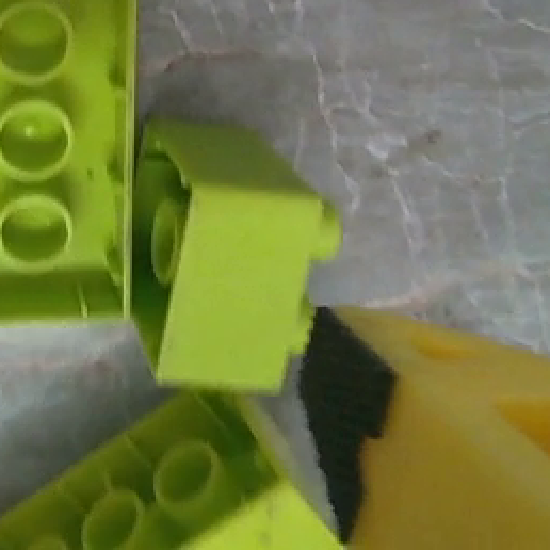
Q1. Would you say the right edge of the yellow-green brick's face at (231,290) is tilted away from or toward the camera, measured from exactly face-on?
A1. away from the camera

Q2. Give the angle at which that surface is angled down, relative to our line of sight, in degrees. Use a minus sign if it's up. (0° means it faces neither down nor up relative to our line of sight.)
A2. 29

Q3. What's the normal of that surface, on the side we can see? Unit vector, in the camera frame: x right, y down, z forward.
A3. (0.33, 0.45, -0.83)

